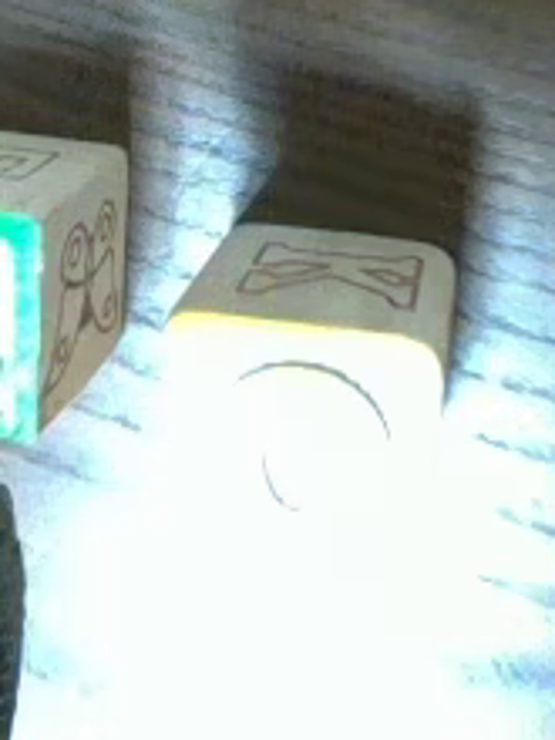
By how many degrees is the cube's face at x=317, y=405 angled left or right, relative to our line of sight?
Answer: 6 degrees left
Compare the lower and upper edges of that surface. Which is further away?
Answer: Lower
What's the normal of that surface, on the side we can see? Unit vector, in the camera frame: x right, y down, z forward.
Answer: (-0.13, 0.47, -0.87)
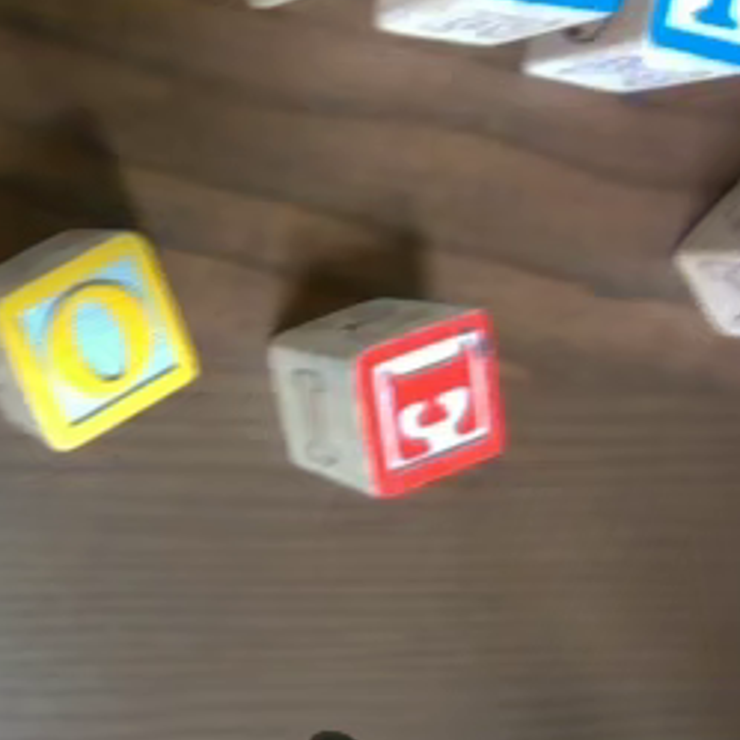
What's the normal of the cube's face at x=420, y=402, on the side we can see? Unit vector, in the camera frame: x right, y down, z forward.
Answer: (0.59, 0.14, -0.79)
